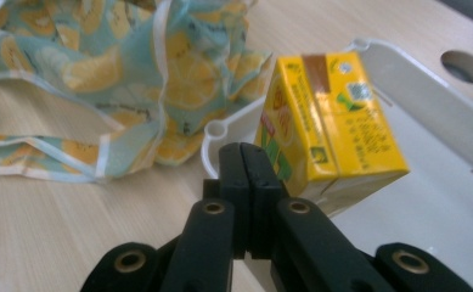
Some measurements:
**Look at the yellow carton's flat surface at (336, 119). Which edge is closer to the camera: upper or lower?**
Lower.

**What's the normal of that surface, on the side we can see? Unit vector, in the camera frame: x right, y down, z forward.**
x=0.05, y=-0.44, z=-0.90

